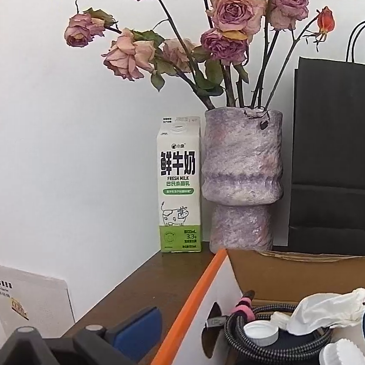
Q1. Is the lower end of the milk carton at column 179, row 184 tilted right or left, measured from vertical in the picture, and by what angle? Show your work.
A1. Ends: lower column 182, row 252; upper column 178, row 116
Result: 2° right

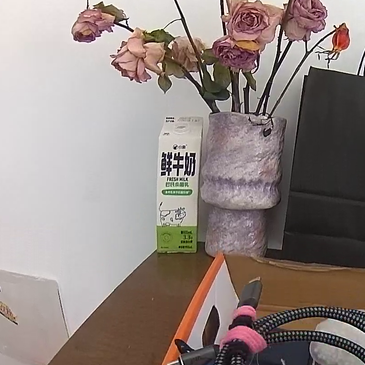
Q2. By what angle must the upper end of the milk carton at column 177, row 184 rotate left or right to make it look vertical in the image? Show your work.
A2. Ends: upper column 181, row 116; lower column 177, row 252
Result: turn it 2° left

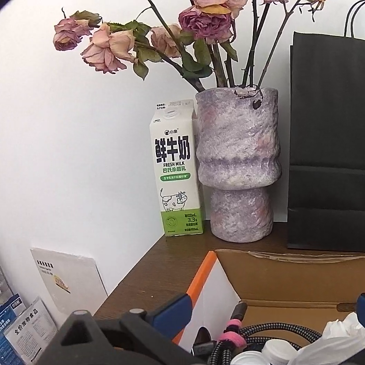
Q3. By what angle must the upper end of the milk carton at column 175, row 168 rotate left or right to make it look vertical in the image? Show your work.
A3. Ends: upper column 171, row 101; lower column 184, row 235
Result: turn it 5° right

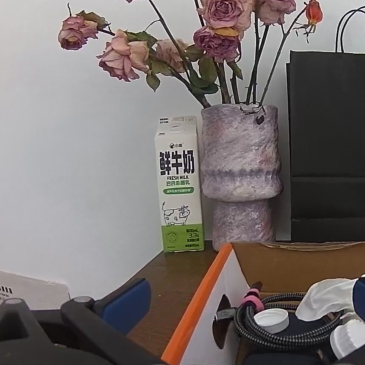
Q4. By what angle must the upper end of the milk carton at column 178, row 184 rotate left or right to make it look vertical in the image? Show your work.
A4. Ends: upper column 174, row 116; lower column 185, row 251
Result: turn it 4° right

